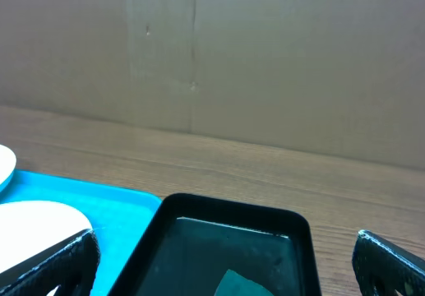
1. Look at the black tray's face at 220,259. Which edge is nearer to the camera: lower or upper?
the lower edge
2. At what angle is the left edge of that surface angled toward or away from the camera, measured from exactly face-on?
toward the camera by 6 degrees
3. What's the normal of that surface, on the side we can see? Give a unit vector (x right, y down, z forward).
(0.07, -0.89, -0.44)
